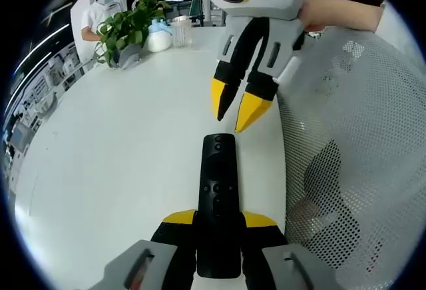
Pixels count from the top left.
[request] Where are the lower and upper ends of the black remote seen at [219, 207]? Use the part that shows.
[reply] [220, 278] and [218, 134]
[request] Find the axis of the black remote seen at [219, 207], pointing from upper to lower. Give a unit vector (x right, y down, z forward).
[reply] x=-0.01, y=0.79, z=-0.62
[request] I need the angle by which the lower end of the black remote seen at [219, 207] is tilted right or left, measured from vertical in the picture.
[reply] Right by 1°
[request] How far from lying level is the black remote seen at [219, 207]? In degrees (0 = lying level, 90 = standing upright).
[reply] 2°
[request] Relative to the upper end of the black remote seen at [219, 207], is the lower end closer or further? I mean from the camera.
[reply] Closer
